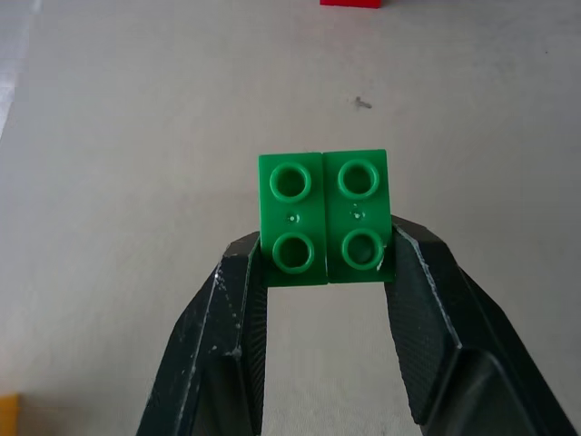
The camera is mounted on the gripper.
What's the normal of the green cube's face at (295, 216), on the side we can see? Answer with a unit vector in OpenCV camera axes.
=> (-0.07, 0.00, -1.00)
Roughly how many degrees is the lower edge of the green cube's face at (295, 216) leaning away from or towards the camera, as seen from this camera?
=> 0°.
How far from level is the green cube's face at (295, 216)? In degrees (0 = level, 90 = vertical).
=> 17°.
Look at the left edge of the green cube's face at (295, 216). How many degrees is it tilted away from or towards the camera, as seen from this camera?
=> Away by 3°.
